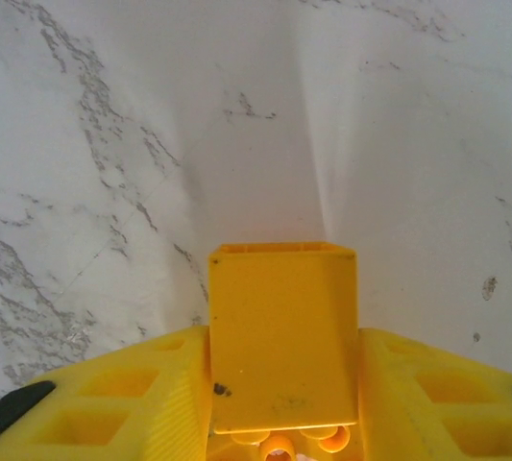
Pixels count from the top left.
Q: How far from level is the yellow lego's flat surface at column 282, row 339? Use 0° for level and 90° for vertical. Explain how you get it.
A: Normal (right, down, forward): [0.00, 0.00, -1.00]
Up: [0.02, 0.03, -1.00]
Result: 2 degrees
